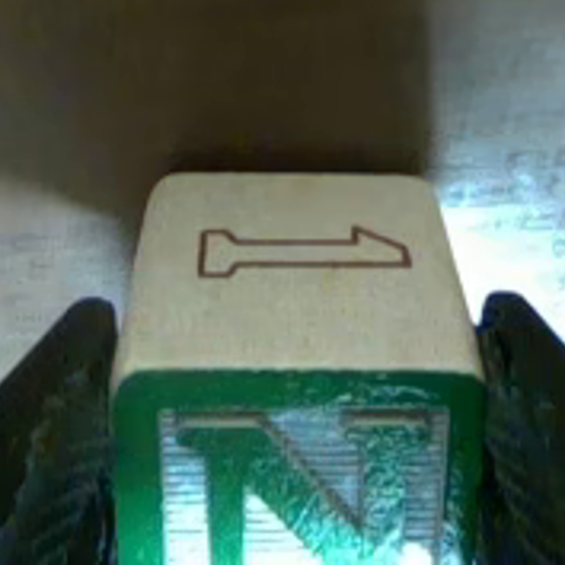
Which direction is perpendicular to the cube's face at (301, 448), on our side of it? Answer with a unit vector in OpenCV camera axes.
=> x=-0.01, y=0.45, z=-0.89
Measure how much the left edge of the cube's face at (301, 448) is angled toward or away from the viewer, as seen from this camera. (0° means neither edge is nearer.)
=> 0 degrees.
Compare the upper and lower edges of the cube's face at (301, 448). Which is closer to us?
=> Upper.
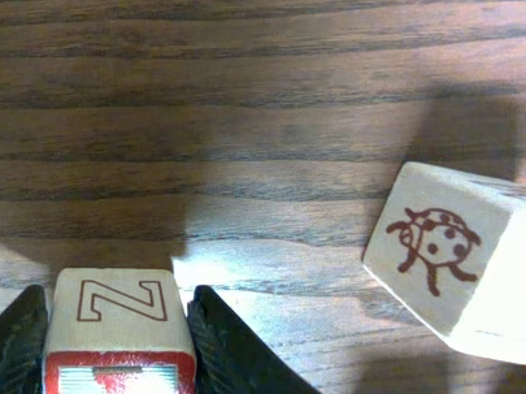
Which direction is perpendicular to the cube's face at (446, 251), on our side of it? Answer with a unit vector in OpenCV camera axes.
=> x=-0.89, y=-0.18, z=-0.42
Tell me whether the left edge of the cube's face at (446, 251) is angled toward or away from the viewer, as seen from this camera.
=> Away.
